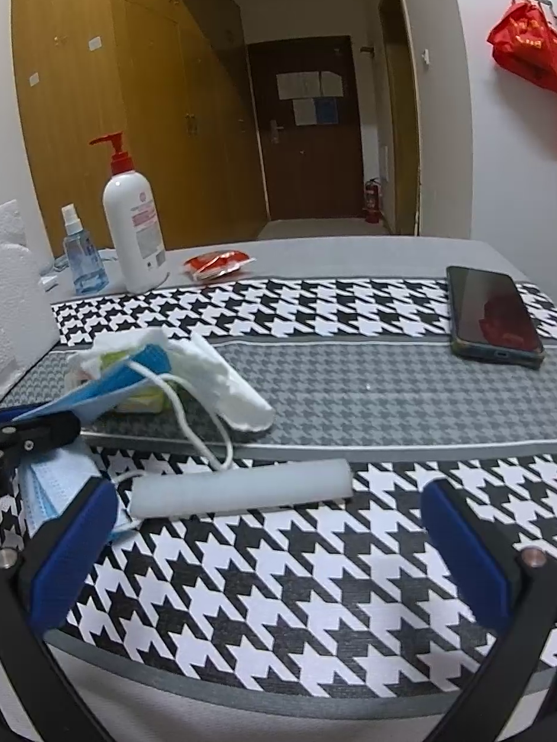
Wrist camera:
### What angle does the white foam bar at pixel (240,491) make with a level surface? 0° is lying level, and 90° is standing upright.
1°

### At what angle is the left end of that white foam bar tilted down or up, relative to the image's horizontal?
7° down

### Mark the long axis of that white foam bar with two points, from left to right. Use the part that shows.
(128,500) and (351,473)

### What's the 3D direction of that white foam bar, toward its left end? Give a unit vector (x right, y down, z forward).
(-0.99, 0.14, -0.04)

